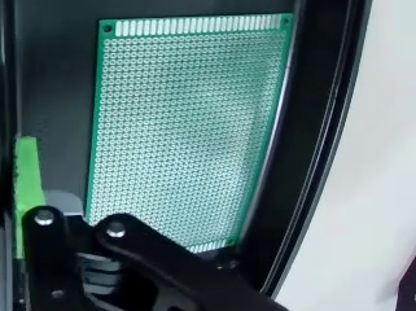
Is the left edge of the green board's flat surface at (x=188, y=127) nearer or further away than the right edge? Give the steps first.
Normal (right, down, forward): x=0.43, y=0.55, z=-0.71
Result: nearer

